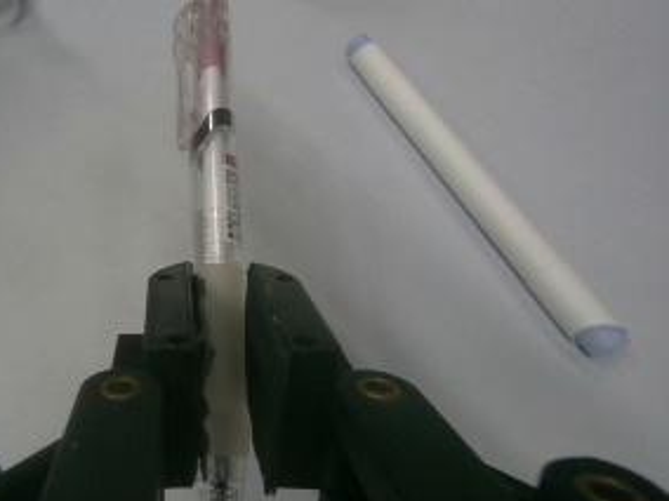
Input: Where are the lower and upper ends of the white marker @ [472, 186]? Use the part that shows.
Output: [610, 351] and [351, 41]
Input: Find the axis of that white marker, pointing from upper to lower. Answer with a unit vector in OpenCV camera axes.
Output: x=0.46, y=0.79, z=-0.40
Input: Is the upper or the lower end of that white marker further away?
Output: Upper.
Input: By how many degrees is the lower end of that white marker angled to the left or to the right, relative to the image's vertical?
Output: Right by 40°.
